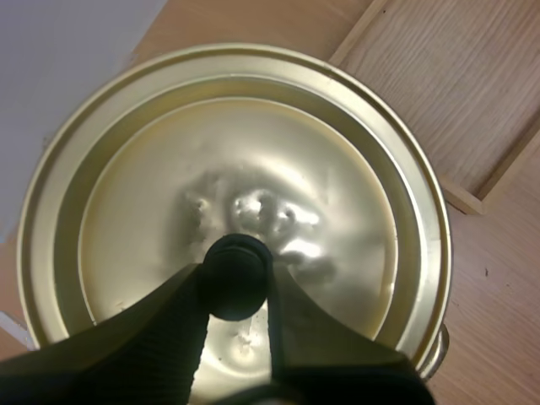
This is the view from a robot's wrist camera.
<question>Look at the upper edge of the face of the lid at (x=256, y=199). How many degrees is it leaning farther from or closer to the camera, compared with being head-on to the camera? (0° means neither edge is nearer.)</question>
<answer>2° closer</answer>
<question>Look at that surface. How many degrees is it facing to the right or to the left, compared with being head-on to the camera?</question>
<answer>5° left</answer>
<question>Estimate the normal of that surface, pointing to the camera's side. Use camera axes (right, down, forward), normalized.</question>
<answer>x=-0.05, y=0.04, z=-1.00</answer>
